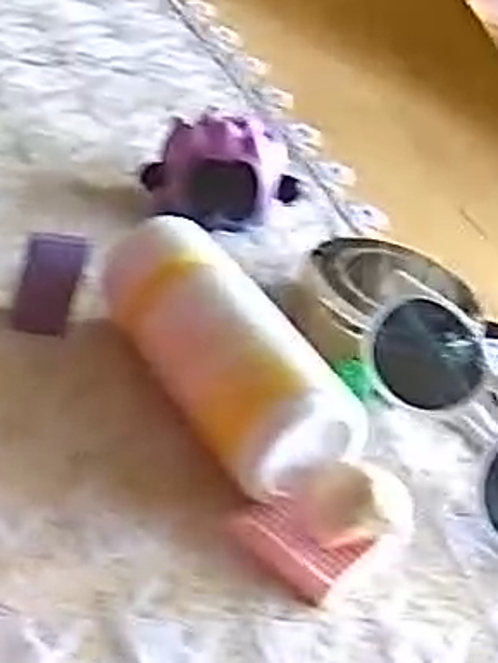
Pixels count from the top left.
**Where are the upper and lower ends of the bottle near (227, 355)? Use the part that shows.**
(127, 232) and (324, 481)

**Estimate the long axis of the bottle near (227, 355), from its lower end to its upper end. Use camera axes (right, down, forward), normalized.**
[-0.52, -0.62, 0.58]

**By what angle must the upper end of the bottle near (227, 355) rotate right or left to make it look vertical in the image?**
Turn it right by 38°.

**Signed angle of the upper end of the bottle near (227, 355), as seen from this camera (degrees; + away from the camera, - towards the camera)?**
36

